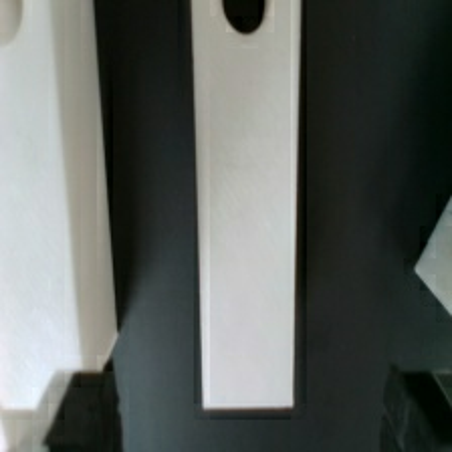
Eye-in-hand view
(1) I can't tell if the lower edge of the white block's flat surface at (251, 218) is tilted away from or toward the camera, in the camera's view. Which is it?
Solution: Away from the camera
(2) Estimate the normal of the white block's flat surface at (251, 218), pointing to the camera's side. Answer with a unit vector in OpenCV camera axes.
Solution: (-0.03, 0.26, -0.97)
